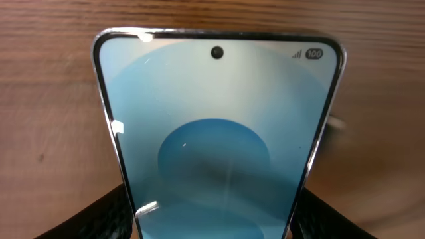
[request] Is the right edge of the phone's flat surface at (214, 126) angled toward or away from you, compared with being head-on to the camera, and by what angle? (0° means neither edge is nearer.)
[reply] away by 1 degree
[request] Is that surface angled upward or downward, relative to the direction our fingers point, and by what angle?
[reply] down by 1 degree
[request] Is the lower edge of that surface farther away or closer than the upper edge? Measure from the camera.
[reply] farther away
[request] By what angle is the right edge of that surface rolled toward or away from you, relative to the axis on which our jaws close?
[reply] 0 degrees
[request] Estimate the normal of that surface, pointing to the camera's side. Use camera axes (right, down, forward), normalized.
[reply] x=0.00, y=0.45, z=-0.89
